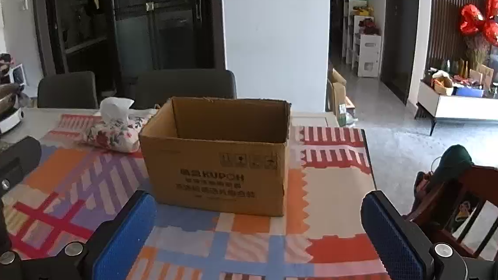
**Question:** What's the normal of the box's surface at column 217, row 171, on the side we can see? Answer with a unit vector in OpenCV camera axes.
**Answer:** [-0.17, 0.55, -0.82]

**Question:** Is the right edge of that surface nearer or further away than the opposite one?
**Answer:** nearer

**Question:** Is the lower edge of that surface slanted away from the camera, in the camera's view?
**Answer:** yes

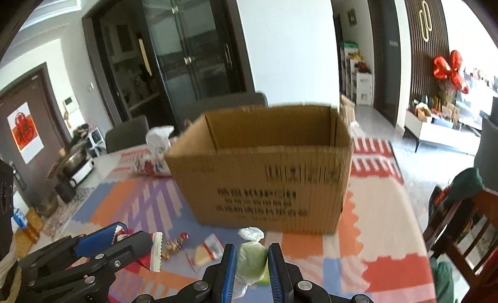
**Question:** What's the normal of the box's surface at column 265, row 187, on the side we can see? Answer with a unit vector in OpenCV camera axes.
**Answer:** [-0.24, 0.55, -0.80]

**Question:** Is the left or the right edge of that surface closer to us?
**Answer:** right

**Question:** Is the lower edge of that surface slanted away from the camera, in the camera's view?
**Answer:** yes

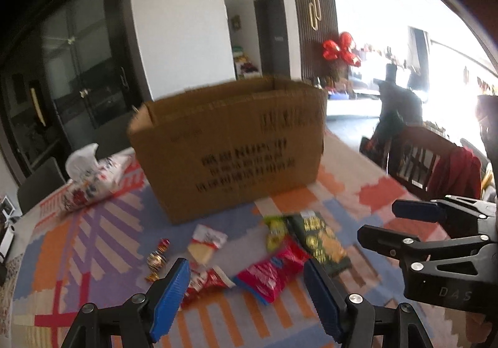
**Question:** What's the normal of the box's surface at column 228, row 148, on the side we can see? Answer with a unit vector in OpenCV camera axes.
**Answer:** [0.32, 0.57, -0.76]

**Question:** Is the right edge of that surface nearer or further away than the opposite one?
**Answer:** further away

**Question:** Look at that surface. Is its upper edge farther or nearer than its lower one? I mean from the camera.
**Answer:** nearer

